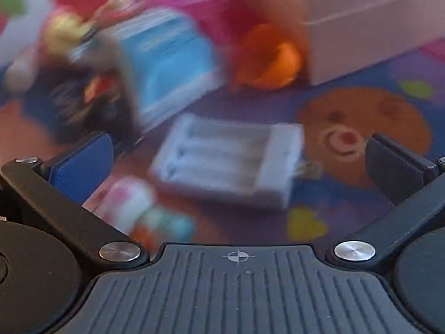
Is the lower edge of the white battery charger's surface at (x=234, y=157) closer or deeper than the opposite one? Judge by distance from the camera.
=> closer
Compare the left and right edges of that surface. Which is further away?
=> left
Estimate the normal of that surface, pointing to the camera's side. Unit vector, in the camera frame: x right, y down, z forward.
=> x=-0.22, y=-0.53, z=-0.82
